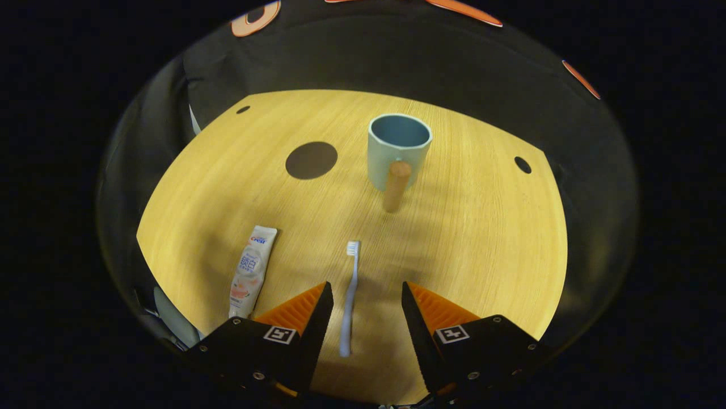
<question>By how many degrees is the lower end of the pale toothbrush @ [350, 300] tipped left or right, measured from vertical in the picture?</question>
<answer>8° left</answer>
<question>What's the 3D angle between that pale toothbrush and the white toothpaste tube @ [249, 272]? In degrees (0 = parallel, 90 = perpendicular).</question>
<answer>4°</answer>
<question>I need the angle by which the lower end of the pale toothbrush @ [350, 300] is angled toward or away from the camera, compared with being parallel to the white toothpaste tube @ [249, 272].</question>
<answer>1° away from the camera</answer>
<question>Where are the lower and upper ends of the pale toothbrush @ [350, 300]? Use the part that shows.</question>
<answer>[342, 357] and [358, 241]</answer>
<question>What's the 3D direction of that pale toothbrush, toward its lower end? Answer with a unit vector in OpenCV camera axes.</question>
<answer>(-0.11, 0.87, -0.48)</answer>
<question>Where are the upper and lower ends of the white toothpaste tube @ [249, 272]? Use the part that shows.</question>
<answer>[266, 225] and [239, 320]</answer>
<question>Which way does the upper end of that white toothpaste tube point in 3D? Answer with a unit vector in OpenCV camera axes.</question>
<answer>(0.18, -0.85, 0.50)</answer>
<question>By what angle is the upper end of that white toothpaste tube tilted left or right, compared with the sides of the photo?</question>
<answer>16° right</answer>
